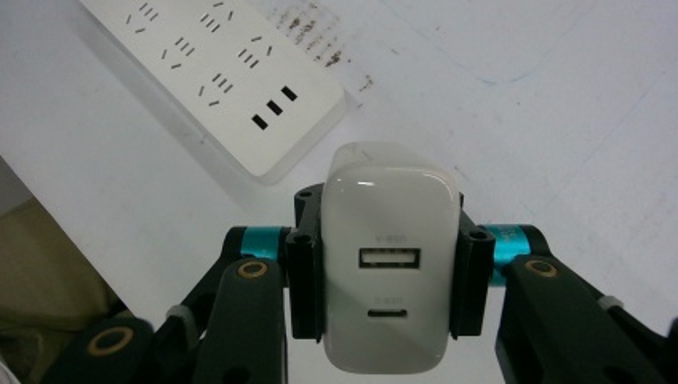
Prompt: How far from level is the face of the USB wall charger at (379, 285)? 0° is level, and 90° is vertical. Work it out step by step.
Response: Normal (right, down, forward): x=-0.02, y=0.24, z=-0.97
Up: x=-0.06, y=-0.17, z=-0.98
Result: 24°

